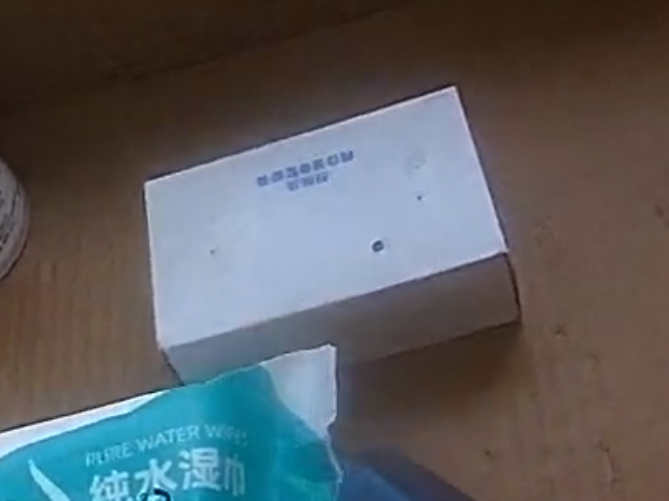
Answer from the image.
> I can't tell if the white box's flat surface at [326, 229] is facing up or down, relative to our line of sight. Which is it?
Up.
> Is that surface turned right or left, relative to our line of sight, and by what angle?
Left by 17 deg.
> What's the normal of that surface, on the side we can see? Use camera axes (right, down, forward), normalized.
x=-0.24, y=-0.55, z=-0.80
